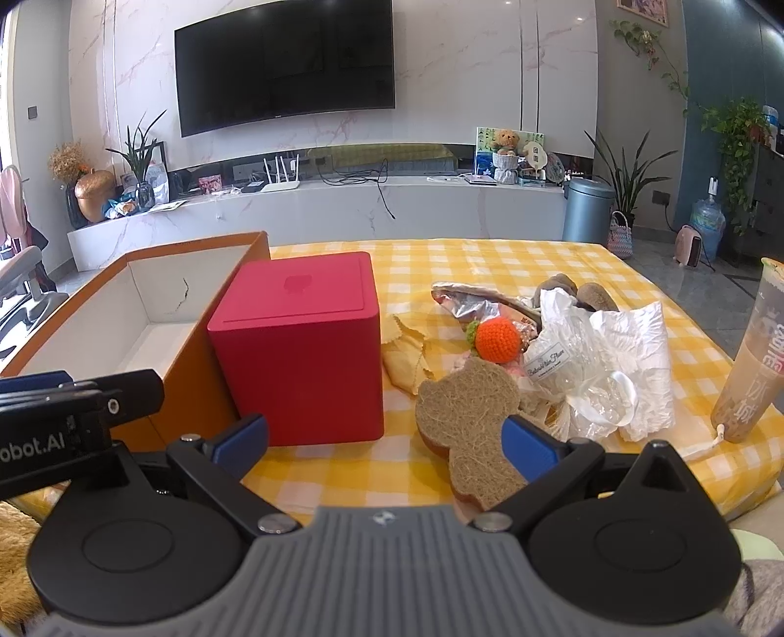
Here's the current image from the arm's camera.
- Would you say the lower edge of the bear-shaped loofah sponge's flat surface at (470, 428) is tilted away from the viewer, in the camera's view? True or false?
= false
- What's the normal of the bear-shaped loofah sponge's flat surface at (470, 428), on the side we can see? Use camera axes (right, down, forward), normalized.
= x=-0.18, y=-0.57, z=-0.80
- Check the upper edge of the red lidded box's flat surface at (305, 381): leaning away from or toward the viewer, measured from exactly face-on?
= toward
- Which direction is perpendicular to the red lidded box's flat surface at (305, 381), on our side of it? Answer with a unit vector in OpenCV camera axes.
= x=0.12, y=0.53, z=-0.84
